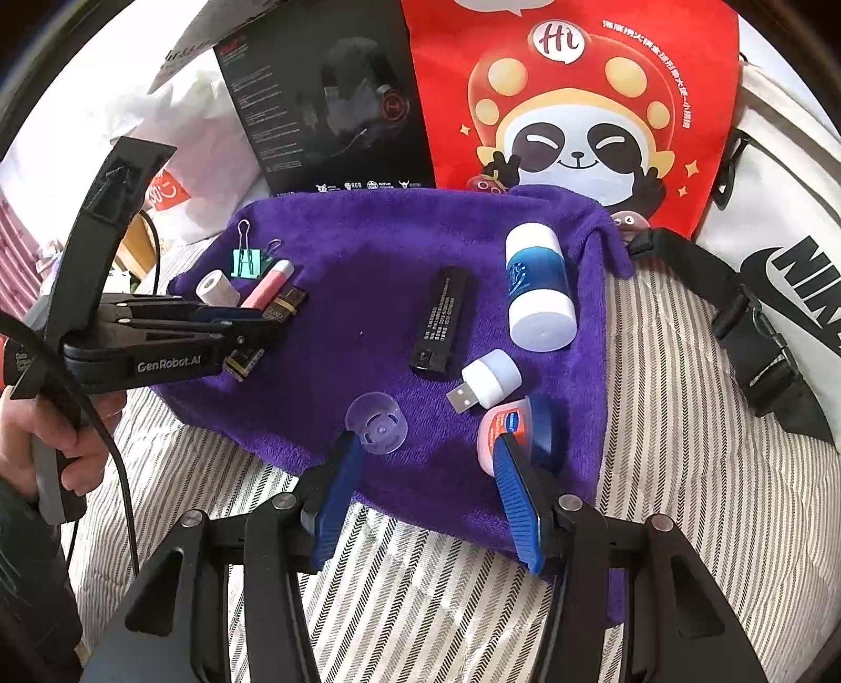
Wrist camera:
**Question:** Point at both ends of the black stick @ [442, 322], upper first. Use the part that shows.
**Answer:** [456, 266] and [428, 377]

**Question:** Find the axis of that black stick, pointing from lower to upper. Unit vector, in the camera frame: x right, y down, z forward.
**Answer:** [0.23, -0.82, 0.53]

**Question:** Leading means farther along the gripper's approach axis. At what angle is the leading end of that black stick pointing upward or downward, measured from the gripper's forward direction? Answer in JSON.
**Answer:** {"direction": "up", "degrees": 45}

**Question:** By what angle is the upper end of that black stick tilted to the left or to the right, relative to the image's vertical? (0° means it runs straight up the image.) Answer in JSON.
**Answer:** {"direction": "right", "degrees": 14}

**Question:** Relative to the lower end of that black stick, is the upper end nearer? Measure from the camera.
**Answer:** no

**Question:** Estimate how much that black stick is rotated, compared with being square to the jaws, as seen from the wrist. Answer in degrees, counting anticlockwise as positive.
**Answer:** -18

